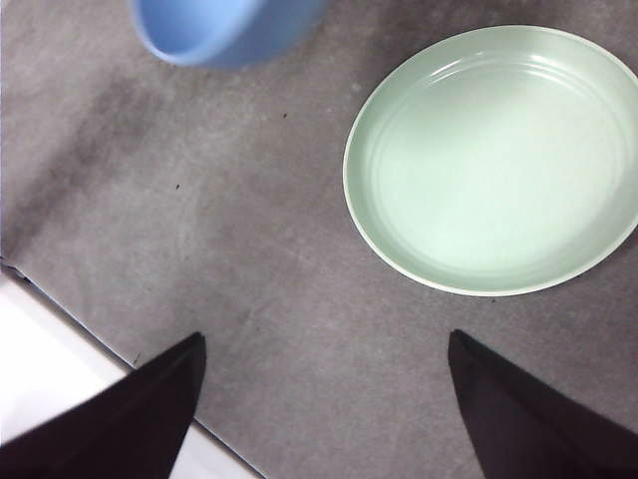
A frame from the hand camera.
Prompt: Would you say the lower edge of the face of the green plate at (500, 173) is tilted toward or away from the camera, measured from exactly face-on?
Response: toward

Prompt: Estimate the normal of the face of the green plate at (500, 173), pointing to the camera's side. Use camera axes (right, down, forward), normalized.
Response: x=-0.36, y=-0.31, z=-0.88

